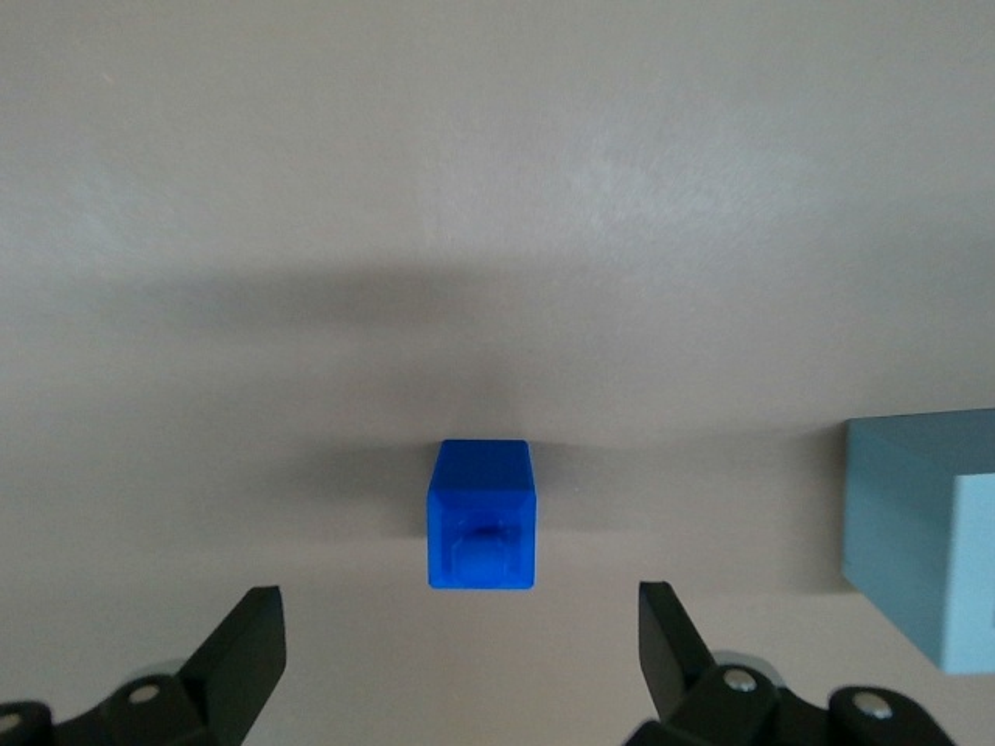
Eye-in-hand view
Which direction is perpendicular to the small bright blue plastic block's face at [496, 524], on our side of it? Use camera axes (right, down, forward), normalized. (0.02, 0.07, -1.00)
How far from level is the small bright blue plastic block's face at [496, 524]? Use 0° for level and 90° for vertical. 9°
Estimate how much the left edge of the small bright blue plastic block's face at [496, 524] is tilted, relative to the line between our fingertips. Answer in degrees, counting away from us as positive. -2
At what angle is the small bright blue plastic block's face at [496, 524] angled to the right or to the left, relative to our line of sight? To the right by 1°
